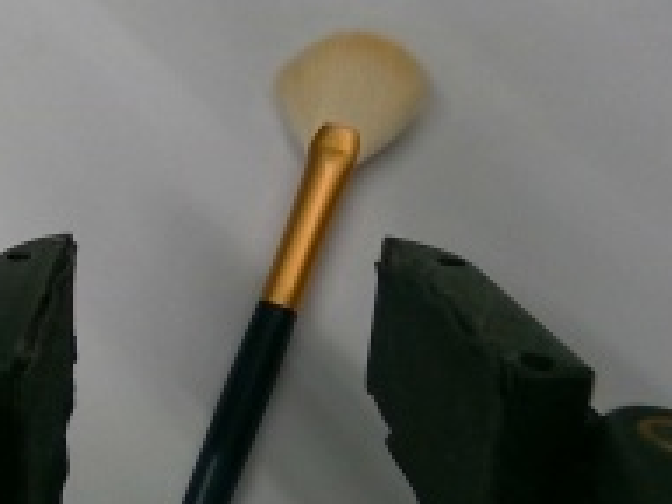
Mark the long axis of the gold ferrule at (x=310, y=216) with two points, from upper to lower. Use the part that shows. (x=343, y=127) and (x=278, y=304)
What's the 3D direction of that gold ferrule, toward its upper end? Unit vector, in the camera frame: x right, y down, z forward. [0.33, -0.93, 0.19]
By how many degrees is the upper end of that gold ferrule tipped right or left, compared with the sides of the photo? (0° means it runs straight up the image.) 20 deg right
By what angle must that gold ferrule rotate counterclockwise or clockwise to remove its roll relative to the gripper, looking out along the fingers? turn it 23 deg counterclockwise
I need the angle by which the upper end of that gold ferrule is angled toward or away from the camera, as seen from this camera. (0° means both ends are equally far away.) 13 deg away
